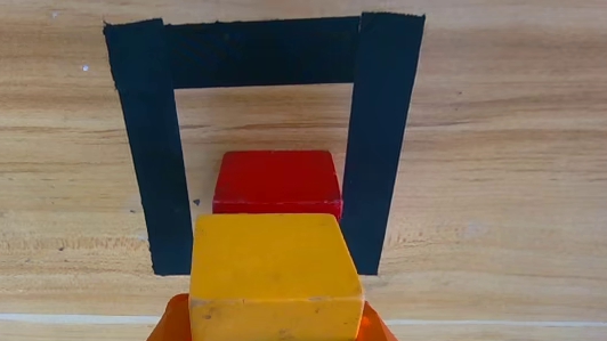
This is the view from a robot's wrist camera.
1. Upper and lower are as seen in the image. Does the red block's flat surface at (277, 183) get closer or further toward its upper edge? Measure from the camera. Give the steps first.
Normal (right, down, forward): (0.03, -0.90, -0.43)
Result: Further
